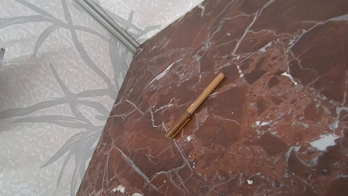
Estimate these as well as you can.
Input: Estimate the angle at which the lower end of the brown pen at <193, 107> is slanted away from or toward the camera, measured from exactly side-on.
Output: away by 2°
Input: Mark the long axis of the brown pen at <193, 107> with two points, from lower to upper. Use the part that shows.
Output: <167, 137> and <223, 73>
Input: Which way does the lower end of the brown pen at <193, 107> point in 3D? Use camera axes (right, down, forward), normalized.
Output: [-0.66, 0.75, 0.06]
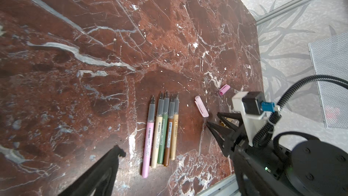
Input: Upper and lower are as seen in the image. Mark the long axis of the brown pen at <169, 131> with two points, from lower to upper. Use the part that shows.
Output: <165, 166> and <172, 100>
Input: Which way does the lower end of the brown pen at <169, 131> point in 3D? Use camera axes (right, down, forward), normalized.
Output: [-0.10, 0.98, -0.18]
